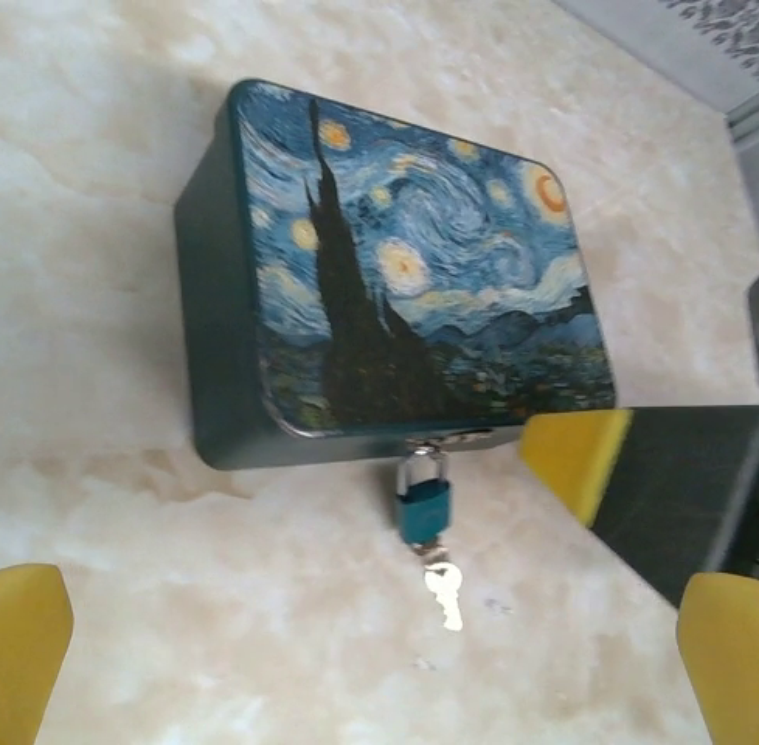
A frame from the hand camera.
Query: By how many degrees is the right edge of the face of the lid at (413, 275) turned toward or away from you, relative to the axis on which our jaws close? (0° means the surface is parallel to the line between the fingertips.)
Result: 33° away from me
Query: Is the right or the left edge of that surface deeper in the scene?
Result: the right edge
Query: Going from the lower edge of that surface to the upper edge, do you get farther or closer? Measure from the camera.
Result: farther
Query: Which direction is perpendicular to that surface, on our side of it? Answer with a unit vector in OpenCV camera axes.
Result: (0.56, -0.29, -0.78)
